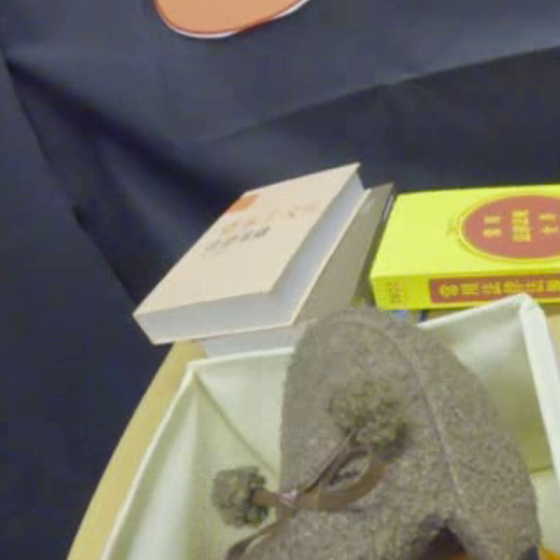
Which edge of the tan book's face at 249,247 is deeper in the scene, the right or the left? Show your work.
Normal (right, down, forward): [-0.41, -0.80, -0.43]
Result: left
